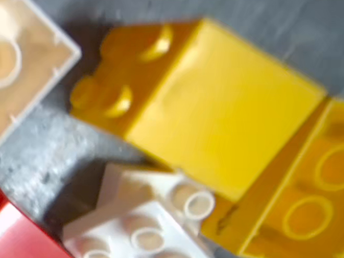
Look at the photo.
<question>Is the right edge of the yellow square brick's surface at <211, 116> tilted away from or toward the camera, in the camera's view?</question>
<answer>away from the camera</answer>
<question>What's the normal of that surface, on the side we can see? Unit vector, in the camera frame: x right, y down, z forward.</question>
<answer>[0.57, 0.24, -0.79]</answer>
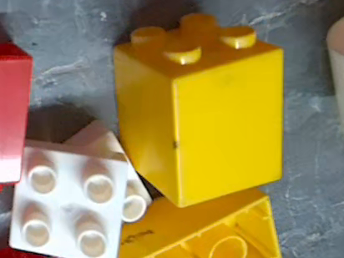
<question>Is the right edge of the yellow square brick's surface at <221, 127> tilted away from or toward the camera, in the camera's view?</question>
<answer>away from the camera</answer>
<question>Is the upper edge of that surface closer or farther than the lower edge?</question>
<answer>closer</answer>
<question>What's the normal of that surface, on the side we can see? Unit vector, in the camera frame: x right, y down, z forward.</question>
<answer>[0.53, 0.38, -0.76]</answer>
